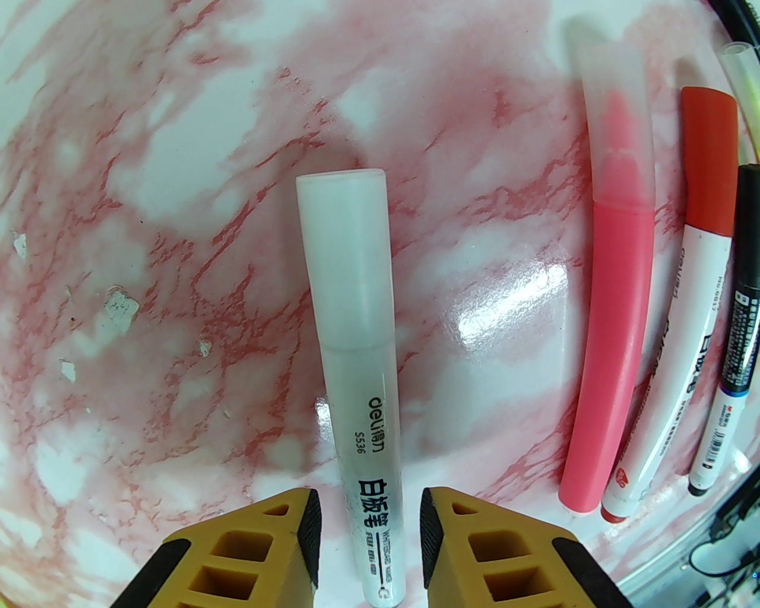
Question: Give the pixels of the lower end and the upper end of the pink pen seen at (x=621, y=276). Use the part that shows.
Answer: (x=571, y=510) and (x=605, y=42)

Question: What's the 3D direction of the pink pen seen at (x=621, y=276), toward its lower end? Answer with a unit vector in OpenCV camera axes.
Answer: (0.12, 0.93, 0.36)

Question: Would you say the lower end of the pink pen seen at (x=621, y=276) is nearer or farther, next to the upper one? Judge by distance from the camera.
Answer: farther

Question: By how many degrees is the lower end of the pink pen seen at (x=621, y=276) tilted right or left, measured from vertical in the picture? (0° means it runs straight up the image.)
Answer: left by 4 degrees

